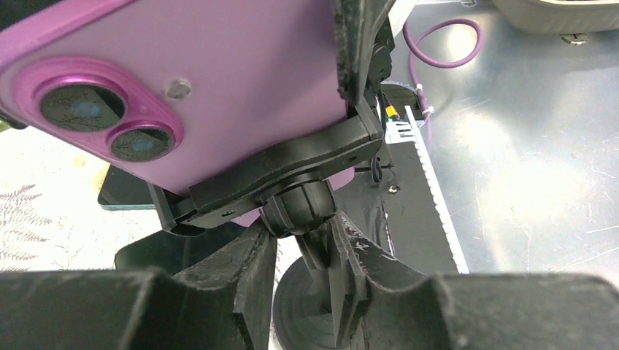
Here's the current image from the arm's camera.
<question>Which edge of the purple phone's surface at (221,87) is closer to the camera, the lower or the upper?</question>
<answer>the upper edge</answer>
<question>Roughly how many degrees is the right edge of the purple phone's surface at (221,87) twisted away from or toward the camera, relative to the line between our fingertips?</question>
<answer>16° away from the camera</answer>
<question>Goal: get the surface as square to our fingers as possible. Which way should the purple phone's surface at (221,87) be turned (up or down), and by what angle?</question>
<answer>turn it 11° up</answer>
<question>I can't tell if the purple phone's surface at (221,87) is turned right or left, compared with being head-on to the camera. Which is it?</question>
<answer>right</answer>
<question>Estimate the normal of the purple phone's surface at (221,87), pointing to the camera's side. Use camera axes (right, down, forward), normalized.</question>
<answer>[0.27, 0.83, -0.48]</answer>
